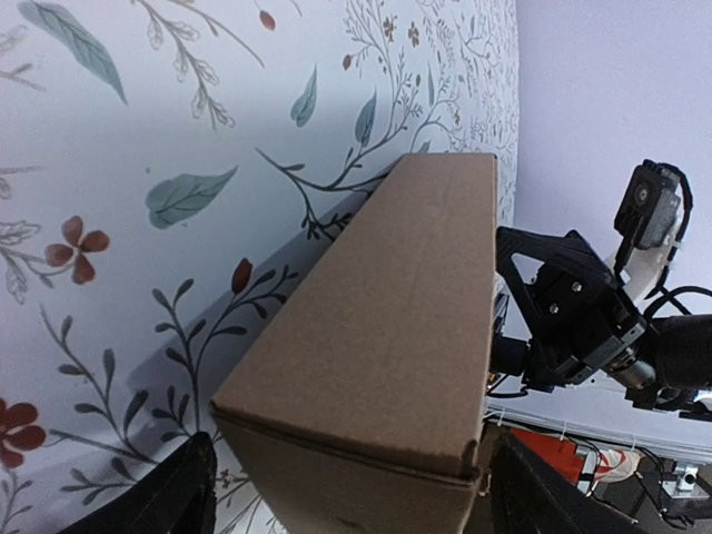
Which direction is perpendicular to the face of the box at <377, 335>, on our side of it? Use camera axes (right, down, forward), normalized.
x=-0.10, y=-0.82, z=-0.56
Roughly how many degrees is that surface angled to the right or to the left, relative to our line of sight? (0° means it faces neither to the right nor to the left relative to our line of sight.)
5 deg to the left
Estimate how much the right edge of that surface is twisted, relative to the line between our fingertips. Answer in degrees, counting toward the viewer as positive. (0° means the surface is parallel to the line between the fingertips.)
6
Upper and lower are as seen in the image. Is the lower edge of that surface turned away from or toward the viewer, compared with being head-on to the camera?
toward the viewer
